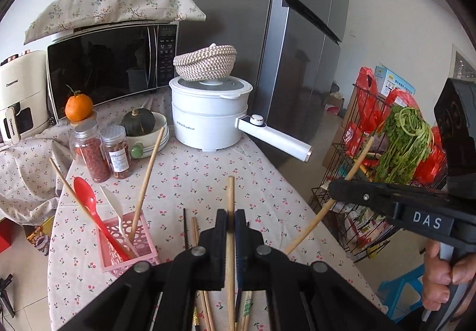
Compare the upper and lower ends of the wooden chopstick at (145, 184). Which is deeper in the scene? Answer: lower
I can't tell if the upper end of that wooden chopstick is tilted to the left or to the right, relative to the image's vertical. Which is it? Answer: right
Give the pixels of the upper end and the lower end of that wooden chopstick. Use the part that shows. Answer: (163, 127) and (131, 242)
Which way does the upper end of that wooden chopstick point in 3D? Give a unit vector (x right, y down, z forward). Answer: (0.40, -0.90, -0.13)
